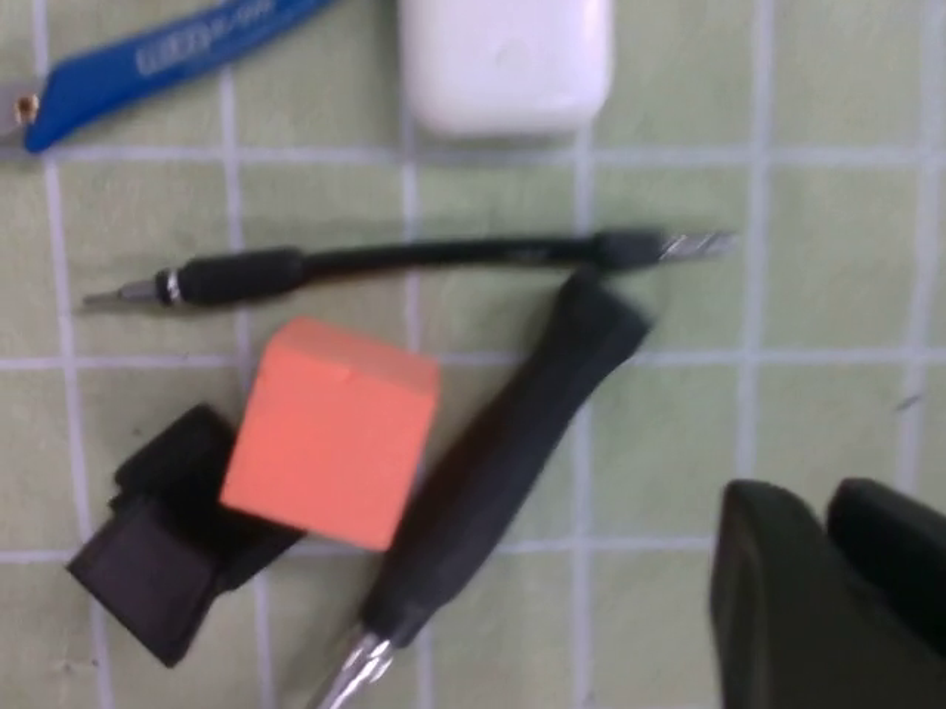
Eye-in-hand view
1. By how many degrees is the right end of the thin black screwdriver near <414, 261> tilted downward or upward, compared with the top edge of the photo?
up by 4°
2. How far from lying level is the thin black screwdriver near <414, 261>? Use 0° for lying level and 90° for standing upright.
3°
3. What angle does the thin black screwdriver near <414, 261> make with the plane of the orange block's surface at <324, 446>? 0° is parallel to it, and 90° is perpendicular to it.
1°
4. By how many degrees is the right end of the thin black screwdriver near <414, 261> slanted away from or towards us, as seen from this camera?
away by 2°
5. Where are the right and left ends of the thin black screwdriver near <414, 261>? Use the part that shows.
<733, 236> and <81, 287>
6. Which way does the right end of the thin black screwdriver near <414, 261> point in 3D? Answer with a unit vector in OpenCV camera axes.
[0.99, -0.09, 0.08]
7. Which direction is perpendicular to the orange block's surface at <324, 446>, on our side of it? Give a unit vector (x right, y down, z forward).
[0.08, 0.17, -0.98]
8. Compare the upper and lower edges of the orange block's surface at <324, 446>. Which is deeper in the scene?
lower
